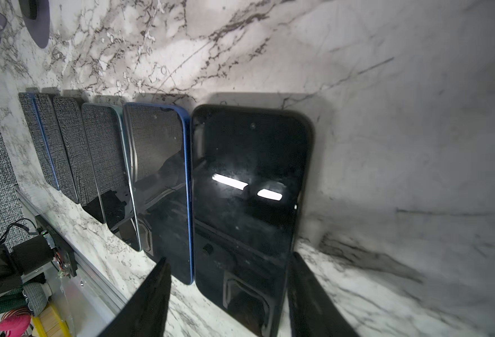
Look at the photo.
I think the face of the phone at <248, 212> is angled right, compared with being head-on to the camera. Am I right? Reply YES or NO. NO
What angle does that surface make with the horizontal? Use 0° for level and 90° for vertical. 2 deg
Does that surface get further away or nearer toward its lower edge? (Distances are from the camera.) further away
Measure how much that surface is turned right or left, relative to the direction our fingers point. left by 35 deg
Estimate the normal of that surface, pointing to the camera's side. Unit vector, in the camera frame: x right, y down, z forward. (-0.43, 0.31, -0.85)
